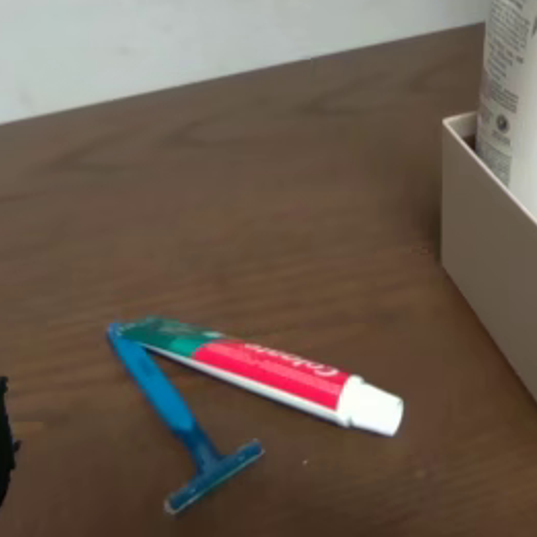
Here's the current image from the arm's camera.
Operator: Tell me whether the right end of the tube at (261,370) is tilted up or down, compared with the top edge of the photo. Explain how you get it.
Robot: Ends: right (400,420); left (123,319)
Result: down
